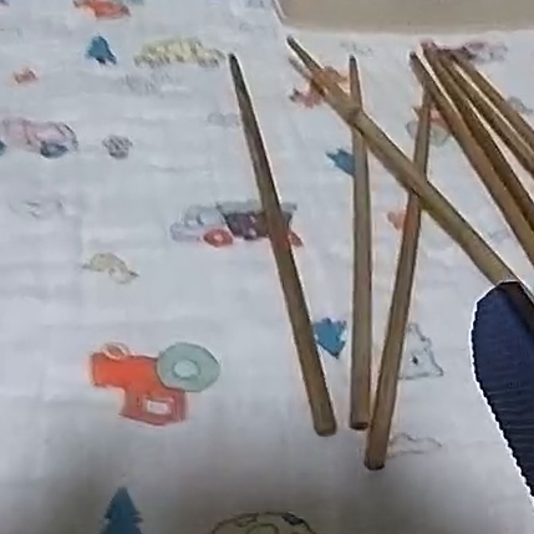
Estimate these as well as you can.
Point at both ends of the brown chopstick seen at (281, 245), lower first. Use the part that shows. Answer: (327, 435) and (232, 54)
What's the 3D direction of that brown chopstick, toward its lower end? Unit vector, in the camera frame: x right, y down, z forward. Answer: [0.17, 0.74, -0.66]
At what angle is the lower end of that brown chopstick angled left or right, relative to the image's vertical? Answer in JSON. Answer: {"direction": "right", "degrees": 14}
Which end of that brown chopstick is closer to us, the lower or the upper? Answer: lower
